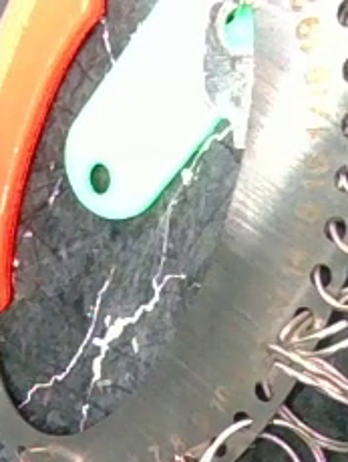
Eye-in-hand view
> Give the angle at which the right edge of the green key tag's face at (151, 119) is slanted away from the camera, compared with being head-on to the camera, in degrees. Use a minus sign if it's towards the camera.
-32
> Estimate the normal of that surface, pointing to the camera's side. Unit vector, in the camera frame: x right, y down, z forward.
x=-0.51, y=0.09, z=-0.86
